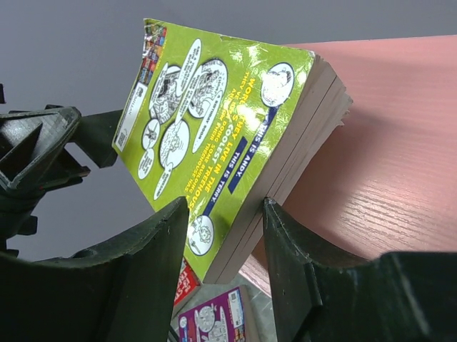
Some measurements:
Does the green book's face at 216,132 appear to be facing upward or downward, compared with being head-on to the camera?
Up.
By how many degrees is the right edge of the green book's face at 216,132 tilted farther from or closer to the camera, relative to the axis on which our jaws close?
Closer by 44 deg.
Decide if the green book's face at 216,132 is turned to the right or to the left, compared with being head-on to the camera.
Left.
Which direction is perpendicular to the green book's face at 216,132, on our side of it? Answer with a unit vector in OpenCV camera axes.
(-0.72, -0.17, -0.67)
